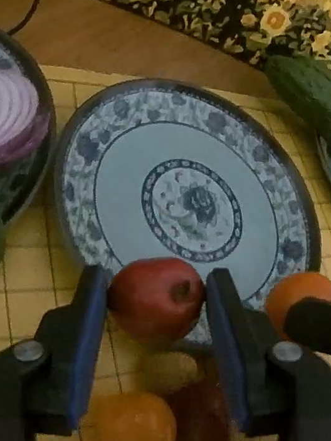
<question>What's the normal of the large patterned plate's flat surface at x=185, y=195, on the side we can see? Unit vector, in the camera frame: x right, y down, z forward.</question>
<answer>x=0.43, y=-0.40, z=-0.81</answer>
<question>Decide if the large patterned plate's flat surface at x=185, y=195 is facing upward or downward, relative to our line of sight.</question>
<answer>upward</answer>
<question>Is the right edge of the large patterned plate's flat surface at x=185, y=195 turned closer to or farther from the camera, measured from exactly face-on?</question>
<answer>farther from the camera</answer>
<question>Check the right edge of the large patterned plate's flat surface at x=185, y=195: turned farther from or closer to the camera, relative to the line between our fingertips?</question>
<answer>farther from the camera</answer>
